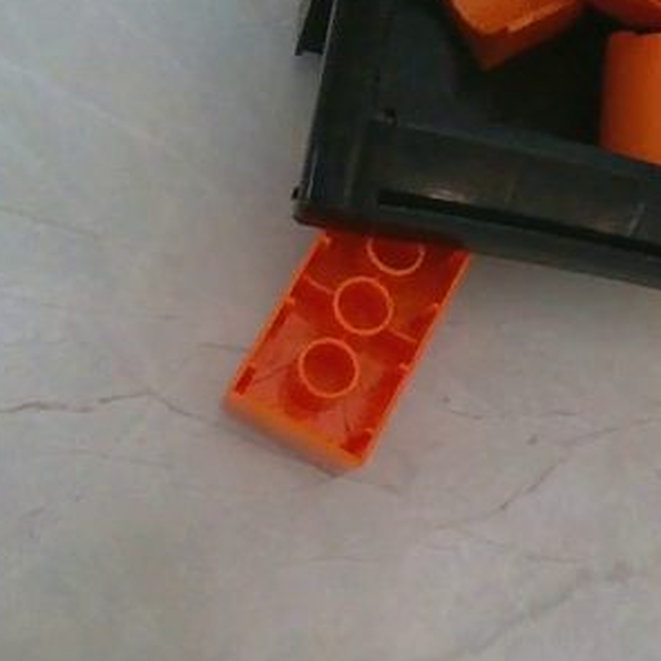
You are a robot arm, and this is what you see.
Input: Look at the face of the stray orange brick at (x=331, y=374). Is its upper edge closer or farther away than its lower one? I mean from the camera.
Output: Farther away
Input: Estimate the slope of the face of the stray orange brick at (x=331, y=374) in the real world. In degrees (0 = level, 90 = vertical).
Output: 4 degrees
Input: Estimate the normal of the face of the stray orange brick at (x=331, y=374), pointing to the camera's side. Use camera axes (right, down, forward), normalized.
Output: (0.17, -0.33, -0.93)
